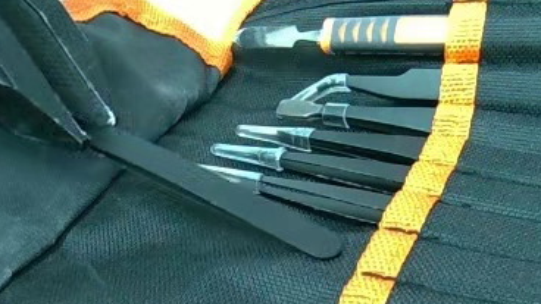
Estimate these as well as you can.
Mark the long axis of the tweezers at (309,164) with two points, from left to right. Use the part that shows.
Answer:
(212,148) and (406,179)
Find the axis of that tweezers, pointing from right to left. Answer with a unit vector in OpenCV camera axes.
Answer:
(-0.86, -0.13, 0.49)
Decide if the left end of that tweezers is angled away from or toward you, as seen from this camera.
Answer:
Away from me.
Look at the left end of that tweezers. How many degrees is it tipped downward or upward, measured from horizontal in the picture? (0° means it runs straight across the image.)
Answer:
Upward by 9°.
